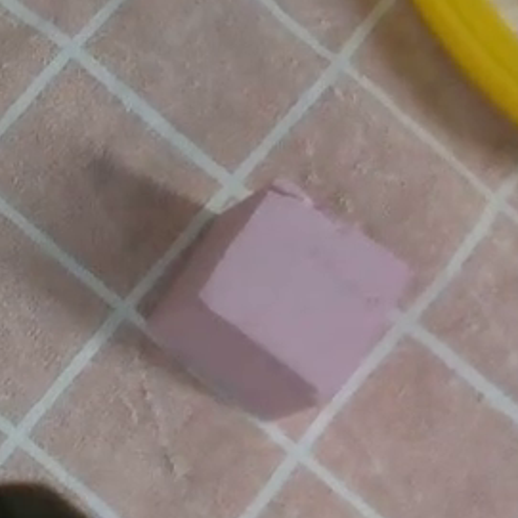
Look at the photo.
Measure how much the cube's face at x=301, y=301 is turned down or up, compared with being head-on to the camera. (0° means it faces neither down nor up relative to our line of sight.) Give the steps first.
Normal (right, down, forward): x=0.36, y=-0.24, z=-0.90
Result: Up by 14°.

